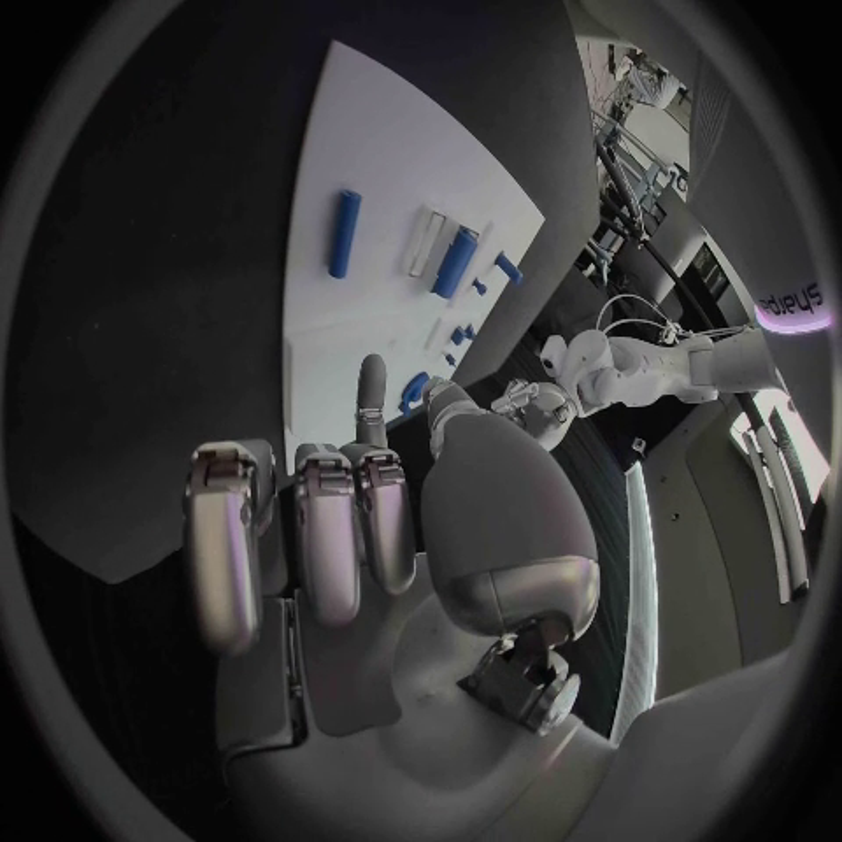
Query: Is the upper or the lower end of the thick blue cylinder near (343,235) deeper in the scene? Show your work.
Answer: Ends: upper (352,191); lower (336,278)
Axis, lower to upper (right, down, forward): [0.37, -0.57, -0.74]
Result: lower
